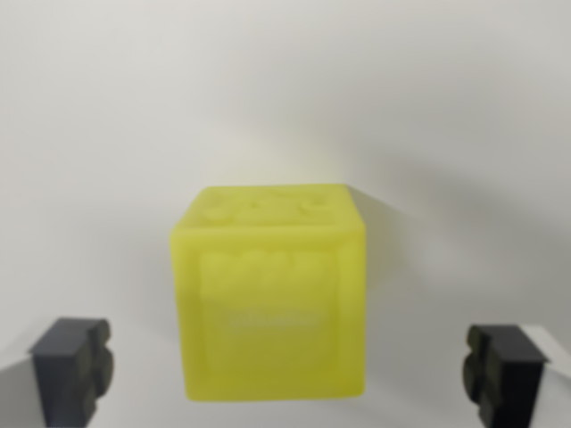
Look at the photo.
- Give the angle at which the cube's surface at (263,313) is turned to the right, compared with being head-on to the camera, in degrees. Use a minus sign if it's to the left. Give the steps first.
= Normal (right, down, forward): [-0.02, 0.23, -0.97]
Result: -4
